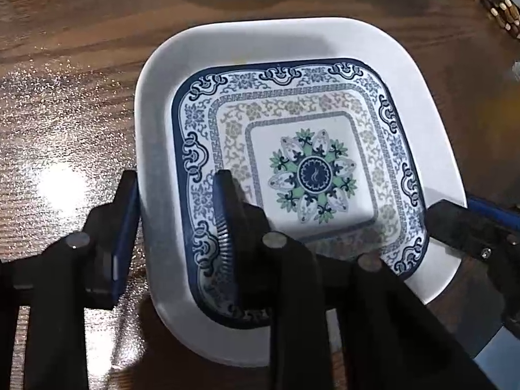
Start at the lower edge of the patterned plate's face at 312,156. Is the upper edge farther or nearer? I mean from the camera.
Farther.

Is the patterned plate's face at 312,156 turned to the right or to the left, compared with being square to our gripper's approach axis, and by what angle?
Left by 3 degrees.

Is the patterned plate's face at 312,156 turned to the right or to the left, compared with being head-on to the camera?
Right.

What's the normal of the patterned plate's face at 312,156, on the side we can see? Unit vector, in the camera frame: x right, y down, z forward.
[0.21, -0.18, -0.96]

